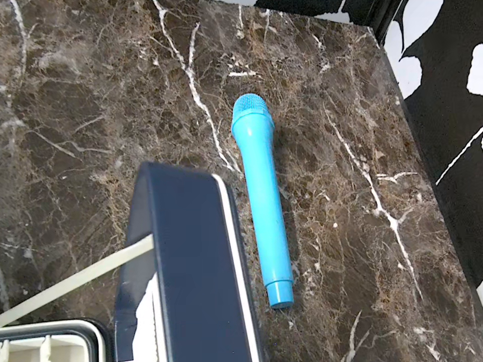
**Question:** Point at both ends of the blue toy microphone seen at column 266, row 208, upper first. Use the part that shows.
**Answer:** column 246, row 93 and column 283, row 307

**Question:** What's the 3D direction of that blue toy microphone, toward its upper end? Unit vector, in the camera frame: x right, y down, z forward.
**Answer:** (-0.12, -0.84, 0.53)

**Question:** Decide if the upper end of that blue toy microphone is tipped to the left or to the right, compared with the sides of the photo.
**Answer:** to the left

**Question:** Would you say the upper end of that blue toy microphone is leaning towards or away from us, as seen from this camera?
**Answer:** away from us

